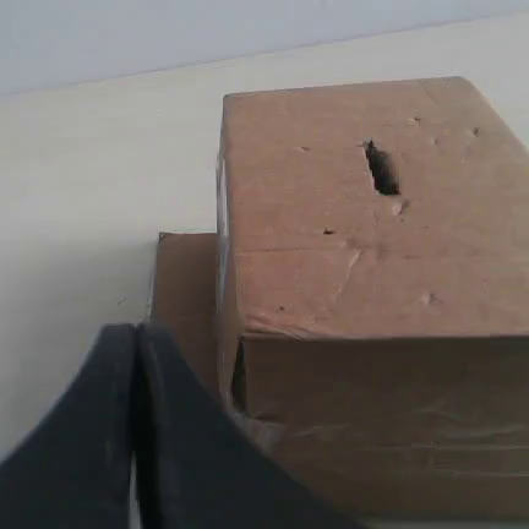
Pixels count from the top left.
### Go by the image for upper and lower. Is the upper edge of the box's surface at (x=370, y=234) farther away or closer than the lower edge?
farther away

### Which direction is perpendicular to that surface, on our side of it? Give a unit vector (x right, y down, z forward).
[-0.01, -0.75, -0.67]

